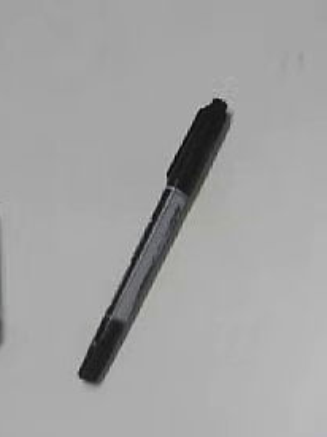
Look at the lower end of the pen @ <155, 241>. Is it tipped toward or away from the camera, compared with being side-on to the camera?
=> Toward the camera.
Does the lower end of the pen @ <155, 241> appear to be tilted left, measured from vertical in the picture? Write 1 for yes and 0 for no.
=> 1
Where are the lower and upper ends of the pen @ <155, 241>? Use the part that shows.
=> <89, 382> and <221, 100>
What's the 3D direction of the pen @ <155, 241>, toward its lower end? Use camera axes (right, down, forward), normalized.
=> (-0.42, 0.88, -0.23)
